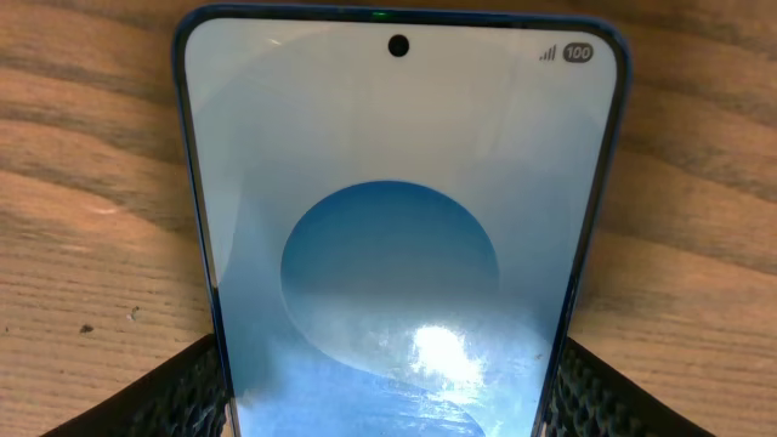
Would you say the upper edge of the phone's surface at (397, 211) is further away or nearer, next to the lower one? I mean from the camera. nearer
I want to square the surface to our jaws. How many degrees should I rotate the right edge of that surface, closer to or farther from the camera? turn it farther from the camera by 1°
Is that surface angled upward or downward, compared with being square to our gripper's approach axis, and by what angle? upward by 5°
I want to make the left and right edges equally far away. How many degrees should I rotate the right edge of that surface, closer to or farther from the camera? 0°
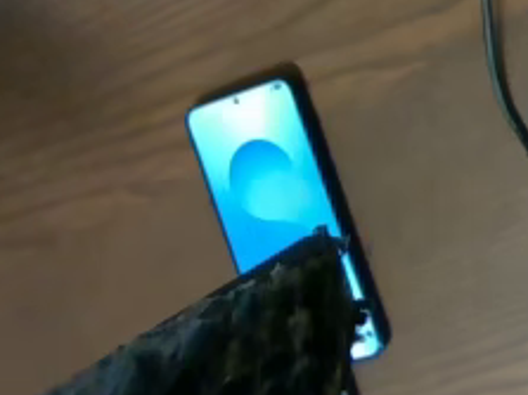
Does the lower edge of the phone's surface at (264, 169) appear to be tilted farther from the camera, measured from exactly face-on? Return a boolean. true
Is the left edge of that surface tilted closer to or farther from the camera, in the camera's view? farther from the camera
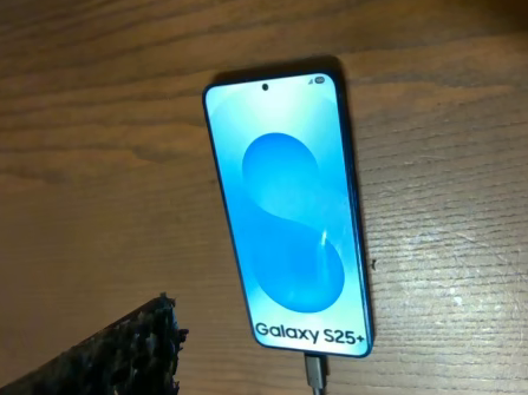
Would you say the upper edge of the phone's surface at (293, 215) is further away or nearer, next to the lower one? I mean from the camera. nearer
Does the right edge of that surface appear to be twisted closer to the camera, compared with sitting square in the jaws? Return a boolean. true
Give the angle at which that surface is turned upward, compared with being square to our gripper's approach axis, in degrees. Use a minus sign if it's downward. 8
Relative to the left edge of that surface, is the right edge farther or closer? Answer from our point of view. closer
